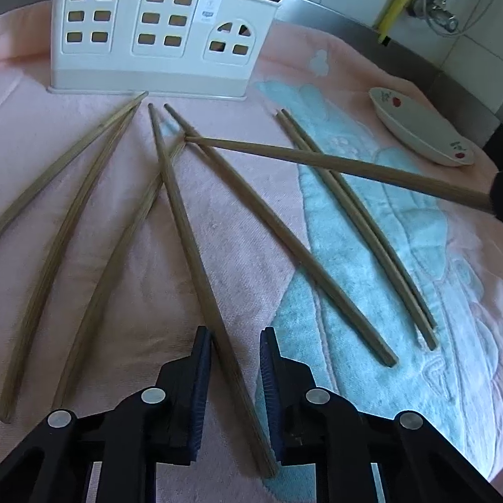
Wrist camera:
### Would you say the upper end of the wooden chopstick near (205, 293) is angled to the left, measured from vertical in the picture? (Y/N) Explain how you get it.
Ends: upper (148, 104); lower (272, 477)
Result: Y

